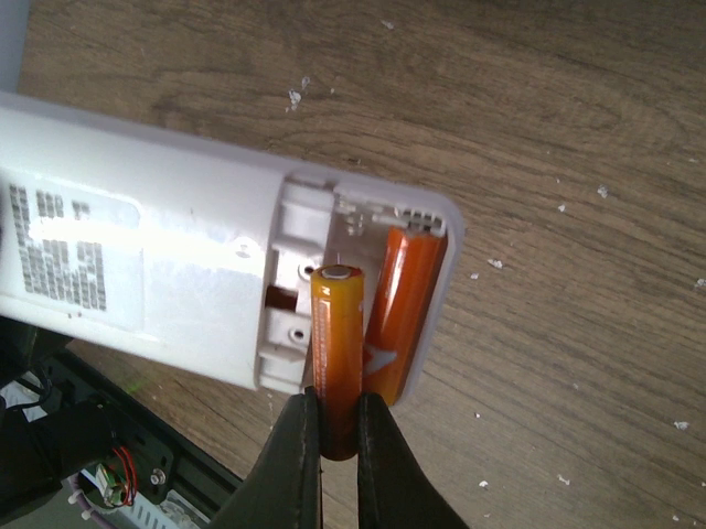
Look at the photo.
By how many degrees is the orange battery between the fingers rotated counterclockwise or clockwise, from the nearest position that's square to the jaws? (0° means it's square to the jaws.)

Clockwise by 1 deg.

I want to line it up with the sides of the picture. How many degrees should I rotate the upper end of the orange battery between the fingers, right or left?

0 deg.

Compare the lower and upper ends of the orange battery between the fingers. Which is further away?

The lower end.

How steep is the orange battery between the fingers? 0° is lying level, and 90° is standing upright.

12 deg.

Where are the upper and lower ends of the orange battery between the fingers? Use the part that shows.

(338, 265) and (337, 460)

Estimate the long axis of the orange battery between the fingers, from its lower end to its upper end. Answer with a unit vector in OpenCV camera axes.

x=0.02, y=-0.95, z=-0.31

